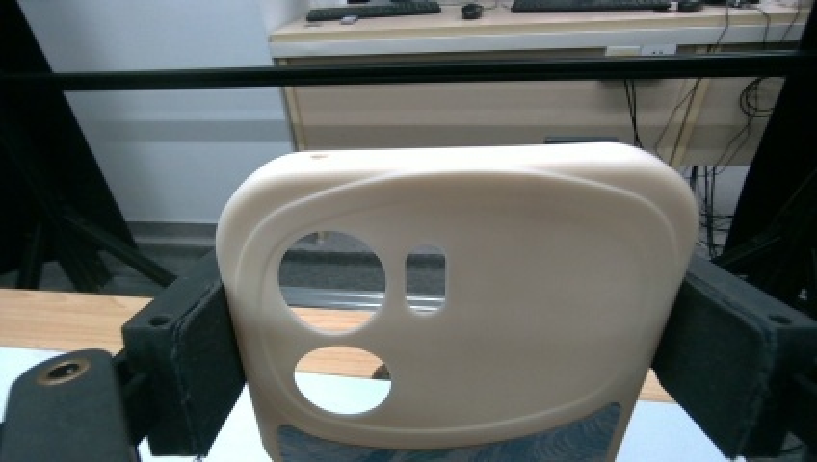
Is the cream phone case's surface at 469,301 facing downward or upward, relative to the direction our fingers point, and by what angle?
4° down

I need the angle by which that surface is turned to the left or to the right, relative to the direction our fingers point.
0°

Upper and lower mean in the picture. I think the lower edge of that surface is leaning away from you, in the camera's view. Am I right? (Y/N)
Y

